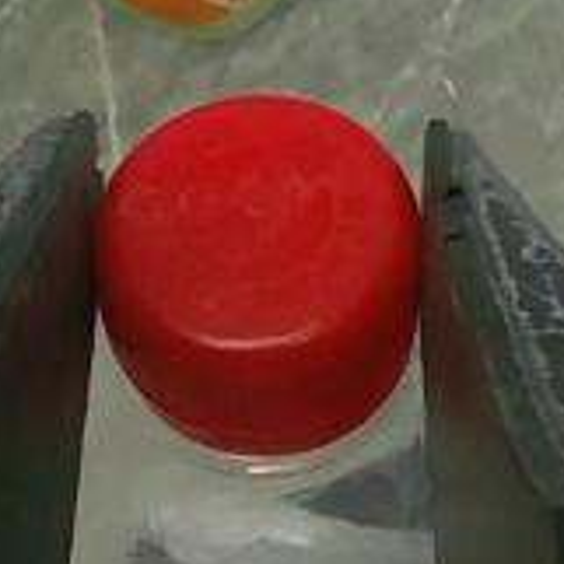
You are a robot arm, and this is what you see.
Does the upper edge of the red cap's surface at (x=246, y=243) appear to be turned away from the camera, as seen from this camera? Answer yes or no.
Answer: Yes
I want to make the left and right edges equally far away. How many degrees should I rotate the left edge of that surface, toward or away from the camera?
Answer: Turn it away from the camera by 2°
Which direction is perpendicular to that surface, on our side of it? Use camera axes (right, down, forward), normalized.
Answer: (0.05, -0.34, -0.94)
